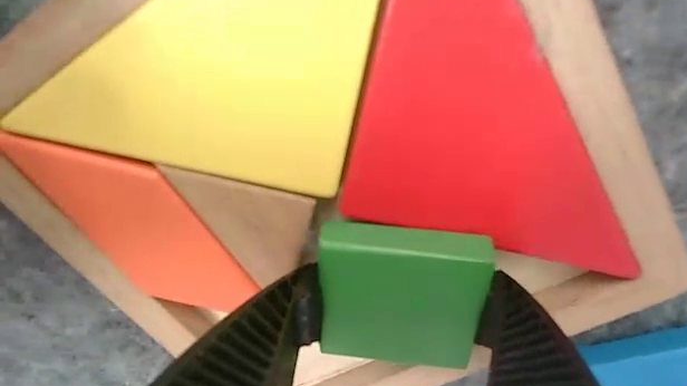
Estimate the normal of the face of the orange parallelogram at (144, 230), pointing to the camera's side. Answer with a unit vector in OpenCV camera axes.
[-0.08, 0.51, -0.86]
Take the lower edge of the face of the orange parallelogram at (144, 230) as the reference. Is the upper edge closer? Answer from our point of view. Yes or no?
Yes
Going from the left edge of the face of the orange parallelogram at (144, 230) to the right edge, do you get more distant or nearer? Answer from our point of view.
Nearer
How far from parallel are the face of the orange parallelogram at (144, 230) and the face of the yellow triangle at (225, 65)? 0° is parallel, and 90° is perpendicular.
3°
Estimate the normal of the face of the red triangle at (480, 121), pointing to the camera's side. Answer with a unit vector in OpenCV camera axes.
[-0.07, 0.48, -0.87]
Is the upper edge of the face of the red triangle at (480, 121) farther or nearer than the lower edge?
Nearer
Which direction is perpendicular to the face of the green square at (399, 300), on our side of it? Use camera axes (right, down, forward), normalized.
[-0.18, 0.54, -0.82]
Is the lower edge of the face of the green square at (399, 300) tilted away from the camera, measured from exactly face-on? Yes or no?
Yes
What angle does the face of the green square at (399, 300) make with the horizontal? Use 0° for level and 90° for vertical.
7°
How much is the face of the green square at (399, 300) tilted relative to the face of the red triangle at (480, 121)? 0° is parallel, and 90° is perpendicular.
8°
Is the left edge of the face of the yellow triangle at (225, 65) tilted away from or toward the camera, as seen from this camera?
Away from the camera
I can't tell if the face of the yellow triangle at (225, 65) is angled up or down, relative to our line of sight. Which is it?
Down
